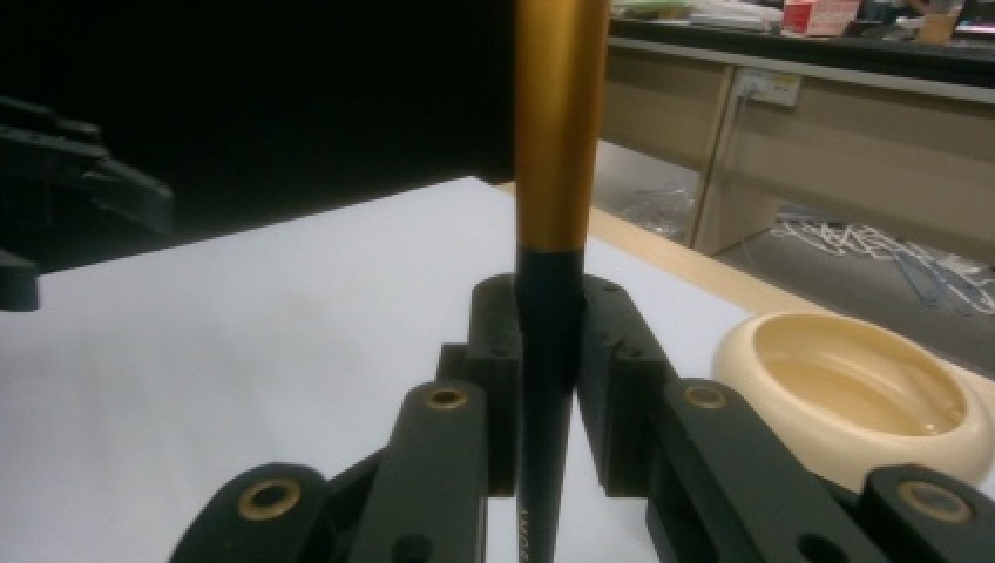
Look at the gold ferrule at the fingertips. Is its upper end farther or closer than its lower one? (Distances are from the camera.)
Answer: Closer
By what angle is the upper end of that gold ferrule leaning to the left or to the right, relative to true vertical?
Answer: To the left by 1°
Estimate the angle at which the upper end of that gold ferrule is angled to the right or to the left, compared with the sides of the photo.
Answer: To the right by 4°
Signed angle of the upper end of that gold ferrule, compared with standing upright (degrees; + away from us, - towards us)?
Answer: 6
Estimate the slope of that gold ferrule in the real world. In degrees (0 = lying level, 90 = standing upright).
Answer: 84°
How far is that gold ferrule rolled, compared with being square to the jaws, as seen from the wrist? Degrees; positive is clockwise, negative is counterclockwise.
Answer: 1
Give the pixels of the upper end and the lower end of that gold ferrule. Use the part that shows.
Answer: (x=569, y=0) and (x=549, y=250)
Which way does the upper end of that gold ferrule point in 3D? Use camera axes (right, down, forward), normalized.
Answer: [0.03, -0.90, -0.44]
